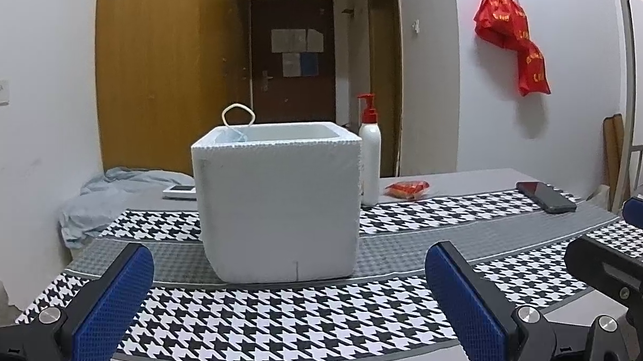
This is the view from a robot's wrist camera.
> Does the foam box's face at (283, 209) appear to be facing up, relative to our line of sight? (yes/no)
no
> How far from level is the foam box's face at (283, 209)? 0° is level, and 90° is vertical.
90 degrees
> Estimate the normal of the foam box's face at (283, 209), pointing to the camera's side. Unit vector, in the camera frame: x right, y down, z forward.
[0.16, 0.27, -0.95]
